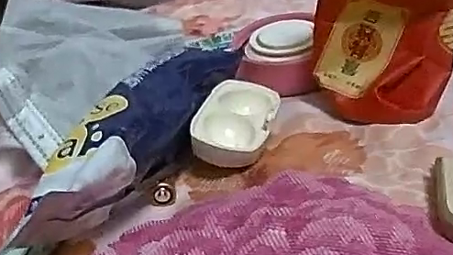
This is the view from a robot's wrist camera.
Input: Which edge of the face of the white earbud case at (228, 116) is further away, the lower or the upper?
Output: upper
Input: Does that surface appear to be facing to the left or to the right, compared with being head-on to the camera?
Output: right
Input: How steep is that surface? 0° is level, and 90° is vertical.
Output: 21 deg
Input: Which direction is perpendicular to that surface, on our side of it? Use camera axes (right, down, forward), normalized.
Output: x=0.18, y=-0.82, z=-0.55
